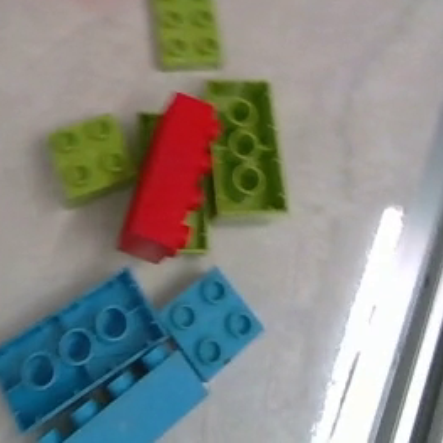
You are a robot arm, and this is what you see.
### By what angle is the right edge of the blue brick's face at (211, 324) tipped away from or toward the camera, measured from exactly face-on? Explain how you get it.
Normal (right, down, forward): x=0.23, y=-0.24, z=-0.94
Result: 12° away

